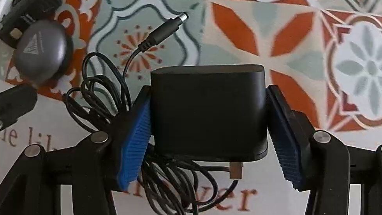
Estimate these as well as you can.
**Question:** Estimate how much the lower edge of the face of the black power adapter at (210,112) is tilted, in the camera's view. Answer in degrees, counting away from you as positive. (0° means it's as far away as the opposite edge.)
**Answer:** 5

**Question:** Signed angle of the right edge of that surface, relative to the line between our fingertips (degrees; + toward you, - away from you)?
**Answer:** 5

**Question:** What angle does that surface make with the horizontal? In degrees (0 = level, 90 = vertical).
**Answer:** 11 degrees

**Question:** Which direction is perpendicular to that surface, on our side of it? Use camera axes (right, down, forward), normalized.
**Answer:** x=-0.16, y=0.07, z=-0.98

